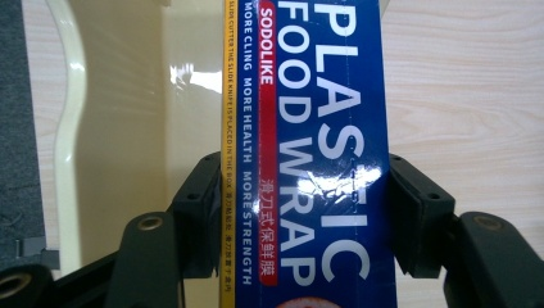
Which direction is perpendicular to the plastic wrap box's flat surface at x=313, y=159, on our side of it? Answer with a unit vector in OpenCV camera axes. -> (0.07, -0.16, -0.98)
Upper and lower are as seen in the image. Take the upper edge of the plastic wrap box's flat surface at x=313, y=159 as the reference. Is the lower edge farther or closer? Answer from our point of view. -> closer
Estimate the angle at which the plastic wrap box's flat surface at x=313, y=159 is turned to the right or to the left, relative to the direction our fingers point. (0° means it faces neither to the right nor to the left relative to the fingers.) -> 4 degrees right
